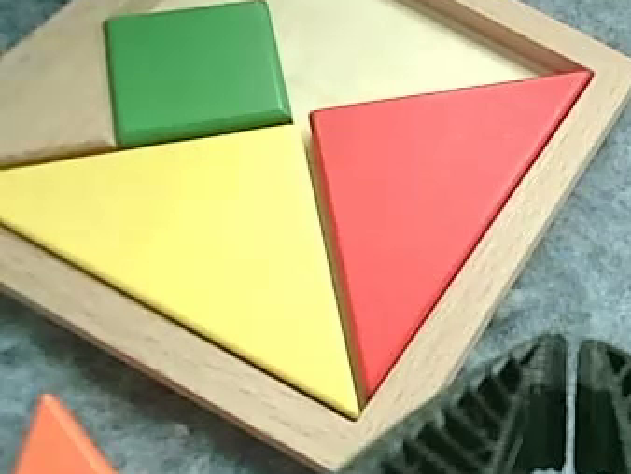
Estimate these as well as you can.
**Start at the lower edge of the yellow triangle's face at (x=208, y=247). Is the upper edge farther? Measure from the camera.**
yes

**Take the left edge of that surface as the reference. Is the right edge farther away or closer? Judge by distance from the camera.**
closer

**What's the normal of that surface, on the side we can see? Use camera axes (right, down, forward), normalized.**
(-0.11, -0.46, -0.88)

